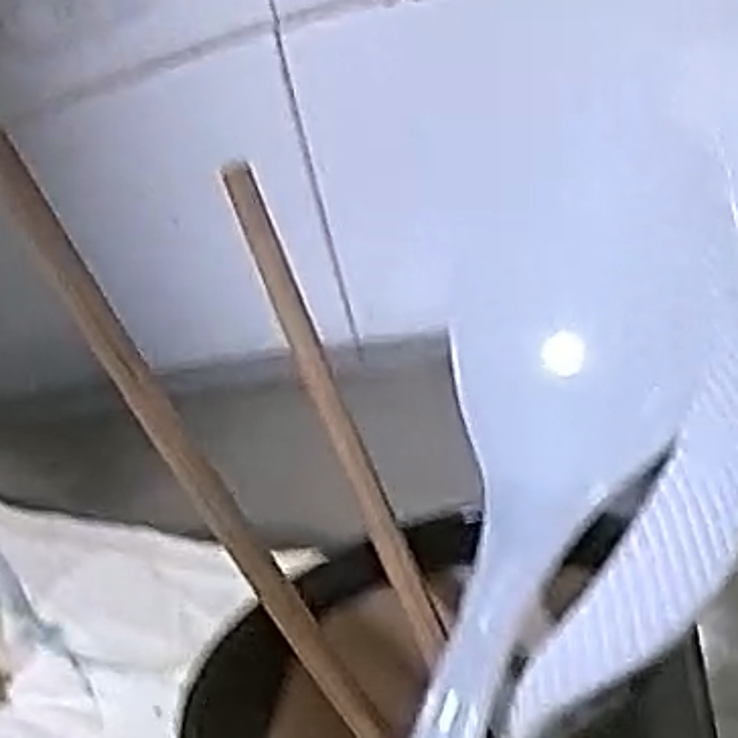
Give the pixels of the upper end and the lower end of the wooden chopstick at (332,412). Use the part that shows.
(231,161) and (442,662)

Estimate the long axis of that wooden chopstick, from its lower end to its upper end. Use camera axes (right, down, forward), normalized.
x=-0.37, y=-0.83, z=0.41

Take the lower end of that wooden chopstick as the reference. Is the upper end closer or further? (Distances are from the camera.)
Further.

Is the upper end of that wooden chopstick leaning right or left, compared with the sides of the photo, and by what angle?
Left by 23 degrees.

